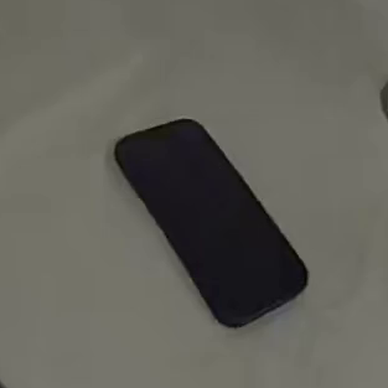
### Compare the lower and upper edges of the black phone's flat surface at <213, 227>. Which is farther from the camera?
upper

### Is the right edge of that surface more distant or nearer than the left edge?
more distant

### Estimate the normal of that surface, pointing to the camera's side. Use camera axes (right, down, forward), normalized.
[0.34, -0.60, -0.72]

